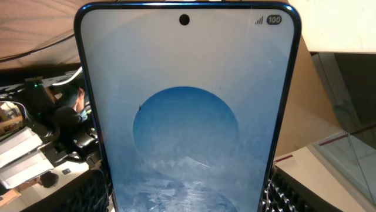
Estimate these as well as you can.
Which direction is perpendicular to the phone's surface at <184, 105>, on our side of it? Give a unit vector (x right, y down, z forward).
x=-0.03, y=0.37, z=-0.93
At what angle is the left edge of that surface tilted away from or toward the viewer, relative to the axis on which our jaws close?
1 degree away
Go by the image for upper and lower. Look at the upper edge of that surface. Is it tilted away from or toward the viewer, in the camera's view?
toward
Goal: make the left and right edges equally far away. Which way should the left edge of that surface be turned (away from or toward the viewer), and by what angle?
turn it 3 degrees toward the viewer
